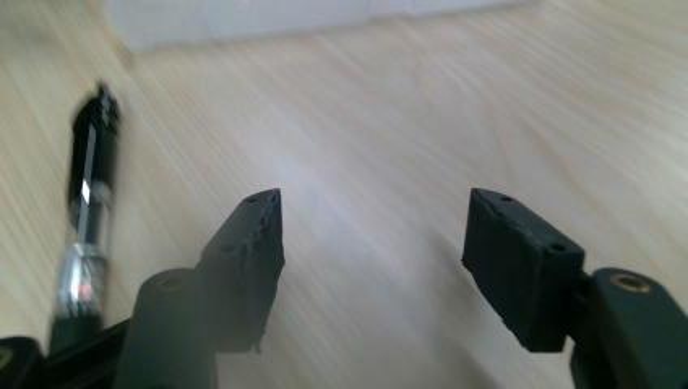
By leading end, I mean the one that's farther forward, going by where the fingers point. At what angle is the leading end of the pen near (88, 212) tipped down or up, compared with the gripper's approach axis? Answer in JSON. {"direction": "up", "degrees": 45}
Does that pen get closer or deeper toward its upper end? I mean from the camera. Deeper
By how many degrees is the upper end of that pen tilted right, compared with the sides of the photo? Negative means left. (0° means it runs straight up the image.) 5
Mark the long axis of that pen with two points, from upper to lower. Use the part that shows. (100, 83) and (75, 349)
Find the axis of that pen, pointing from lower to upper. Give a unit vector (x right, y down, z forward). [-0.24, -0.86, 0.44]
